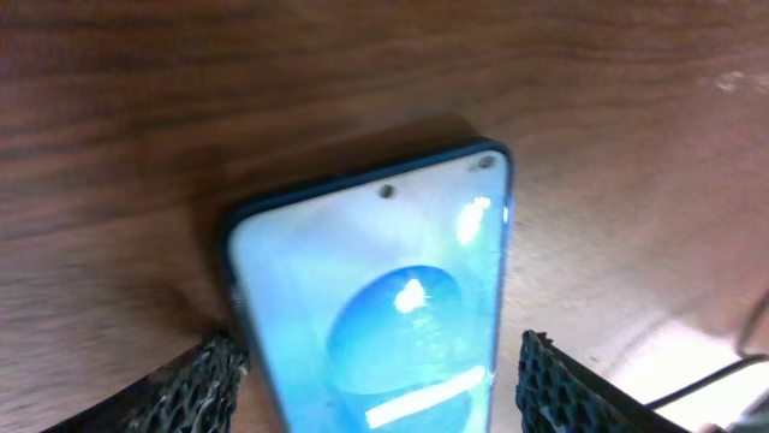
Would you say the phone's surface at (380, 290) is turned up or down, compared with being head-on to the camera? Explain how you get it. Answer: Normal (right, down, forward): (0.46, 0.40, -0.80)
Result: down
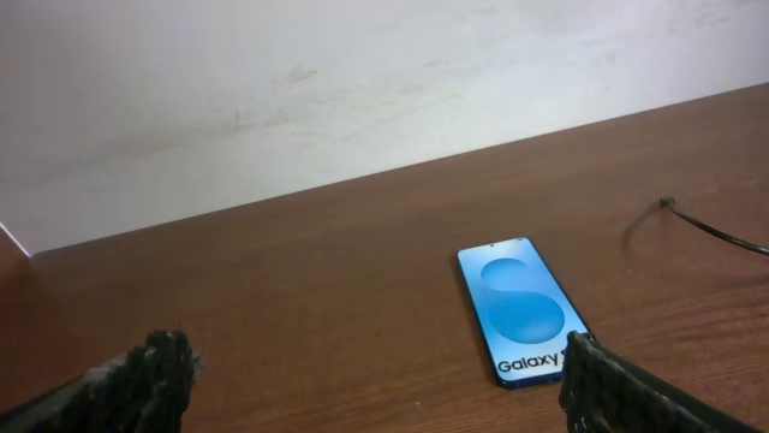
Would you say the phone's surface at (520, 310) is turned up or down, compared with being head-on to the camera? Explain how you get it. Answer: Normal (right, down, forward): (-0.22, -0.84, -0.49)
Result: up
